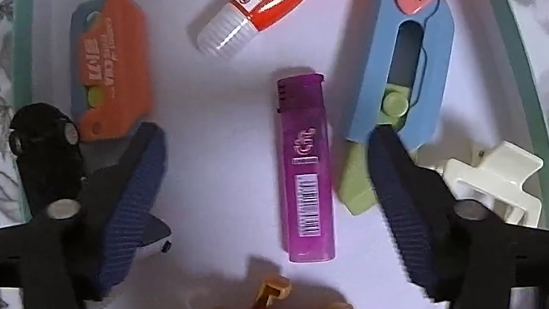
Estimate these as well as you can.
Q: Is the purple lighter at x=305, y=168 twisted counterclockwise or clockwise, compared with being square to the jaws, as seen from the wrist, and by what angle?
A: 4° counterclockwise
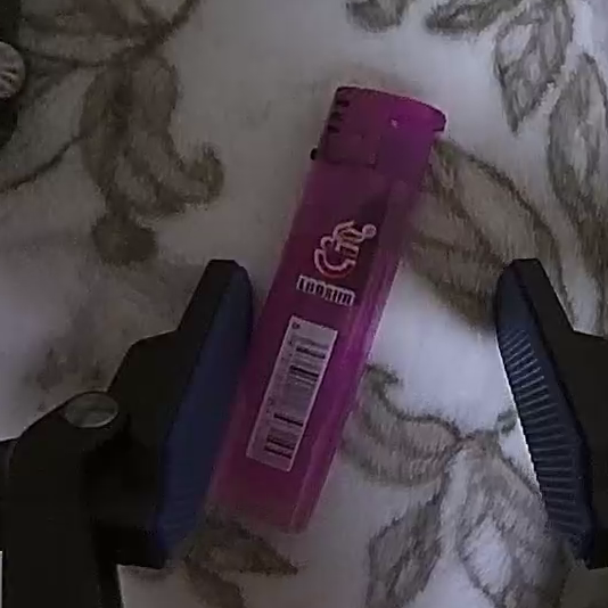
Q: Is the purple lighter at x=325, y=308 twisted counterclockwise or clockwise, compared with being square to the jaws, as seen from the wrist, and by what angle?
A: 21° clockwise
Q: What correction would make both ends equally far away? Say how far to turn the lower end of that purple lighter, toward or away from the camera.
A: turn it 1° away from the camera
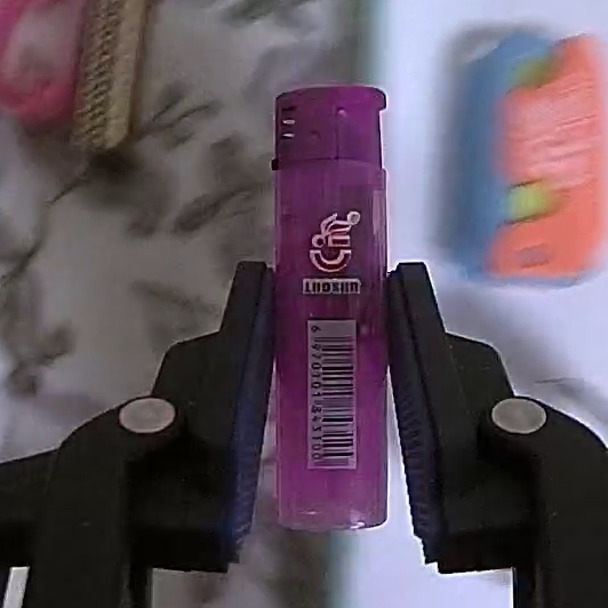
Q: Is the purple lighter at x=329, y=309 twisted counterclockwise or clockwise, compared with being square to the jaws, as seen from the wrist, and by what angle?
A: 1° counterclockwise
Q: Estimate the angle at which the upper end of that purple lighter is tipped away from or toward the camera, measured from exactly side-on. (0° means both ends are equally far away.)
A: 5° toward
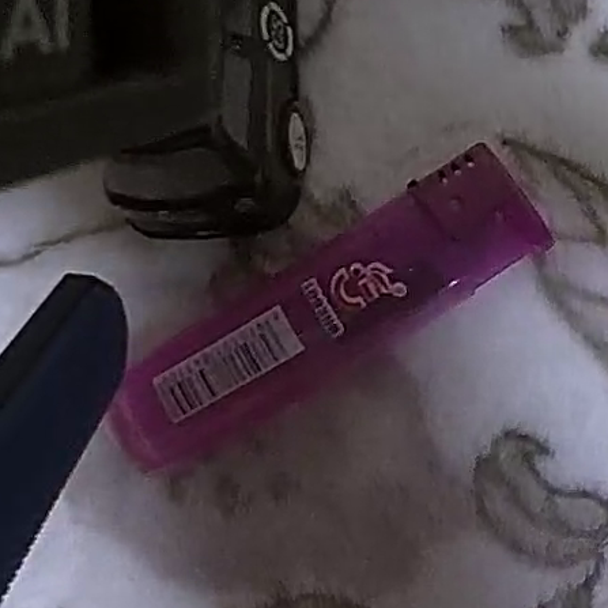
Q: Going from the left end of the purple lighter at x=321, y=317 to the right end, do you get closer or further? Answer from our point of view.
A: closer
